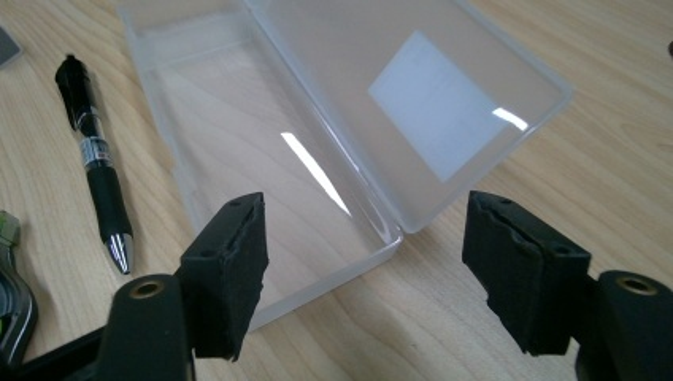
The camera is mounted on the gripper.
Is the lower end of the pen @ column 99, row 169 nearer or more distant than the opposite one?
nearer
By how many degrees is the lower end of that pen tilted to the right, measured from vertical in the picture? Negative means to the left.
16
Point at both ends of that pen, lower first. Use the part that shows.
column 130, row 273 and column 66, row 54
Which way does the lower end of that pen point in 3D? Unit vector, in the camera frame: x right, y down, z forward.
(0.50, 0.75, -0.42)
